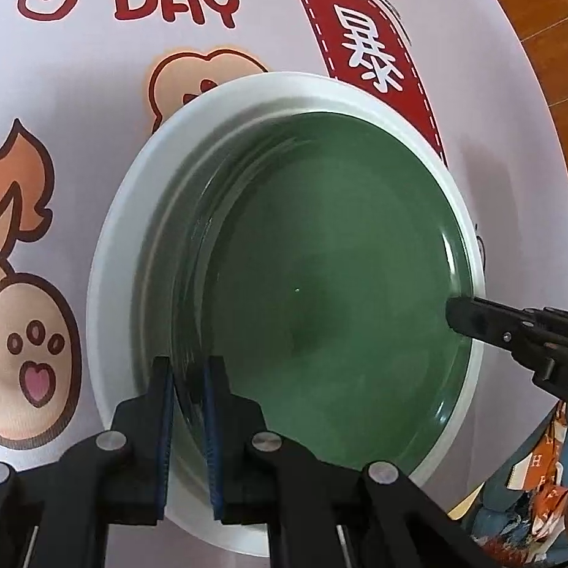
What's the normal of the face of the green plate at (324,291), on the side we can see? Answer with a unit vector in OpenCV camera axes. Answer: x=0.52, y=0.00, z=-0.86
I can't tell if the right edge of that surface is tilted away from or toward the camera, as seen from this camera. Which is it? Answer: away
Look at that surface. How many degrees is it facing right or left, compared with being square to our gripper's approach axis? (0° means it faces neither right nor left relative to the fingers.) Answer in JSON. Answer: {"direction": "right", "degrees": 15}
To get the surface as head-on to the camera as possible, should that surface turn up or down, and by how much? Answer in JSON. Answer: {"turn": "up", "degrees": 1}
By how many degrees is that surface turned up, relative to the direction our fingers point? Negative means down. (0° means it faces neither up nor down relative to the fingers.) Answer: 17
